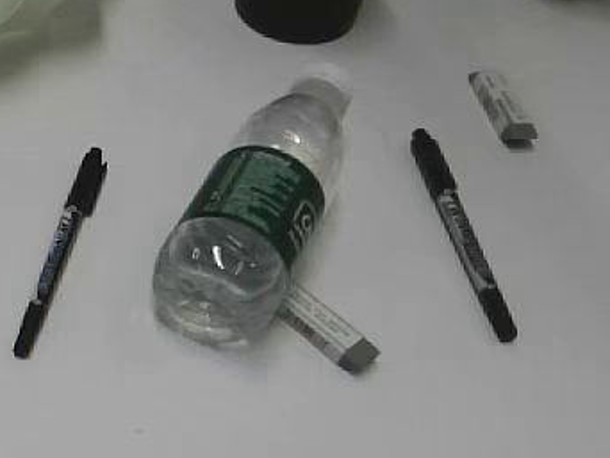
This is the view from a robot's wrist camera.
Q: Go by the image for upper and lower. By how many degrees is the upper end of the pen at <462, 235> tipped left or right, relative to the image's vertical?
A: 24° left
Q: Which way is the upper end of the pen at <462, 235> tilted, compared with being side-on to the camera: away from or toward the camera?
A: away from the camera
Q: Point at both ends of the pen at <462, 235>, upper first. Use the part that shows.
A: <416, 129> and <509, 341>
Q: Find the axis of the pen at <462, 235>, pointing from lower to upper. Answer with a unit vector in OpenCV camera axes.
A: (-0.24, -0.76, 0.61)
